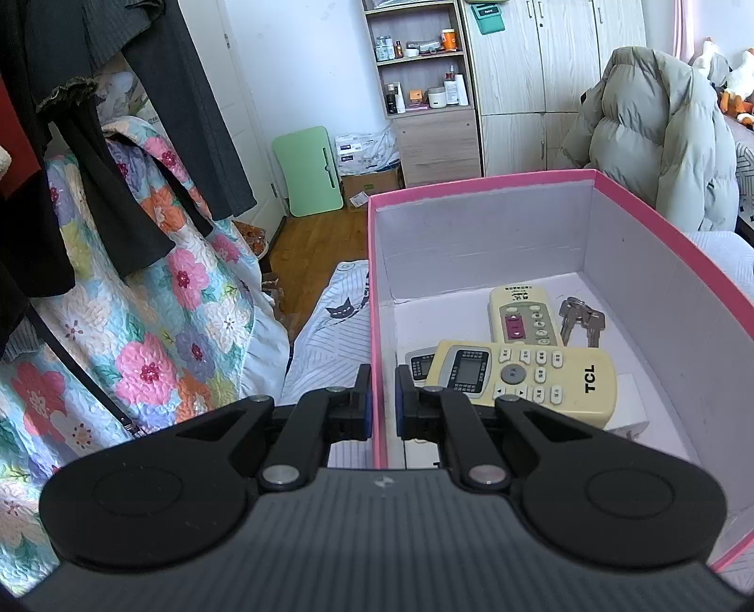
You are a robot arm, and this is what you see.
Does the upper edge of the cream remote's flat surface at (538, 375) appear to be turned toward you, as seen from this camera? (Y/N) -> N
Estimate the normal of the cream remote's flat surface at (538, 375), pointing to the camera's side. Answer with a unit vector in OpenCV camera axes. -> x=-0.20, y=-0.82, z=-0.53
